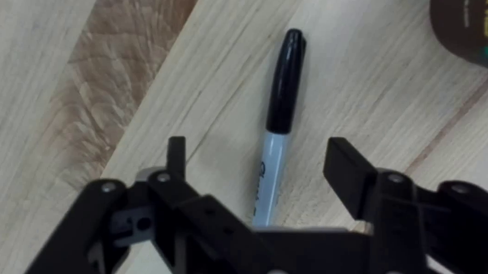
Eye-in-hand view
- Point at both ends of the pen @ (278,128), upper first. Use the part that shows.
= (295,29) and (261,227)
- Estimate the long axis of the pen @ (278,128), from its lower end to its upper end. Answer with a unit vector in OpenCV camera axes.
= x=0.13, y=-0.93, z=-0.34
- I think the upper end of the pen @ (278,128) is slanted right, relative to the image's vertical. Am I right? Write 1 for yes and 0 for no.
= 1
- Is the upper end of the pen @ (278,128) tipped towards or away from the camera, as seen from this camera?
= towards the camera
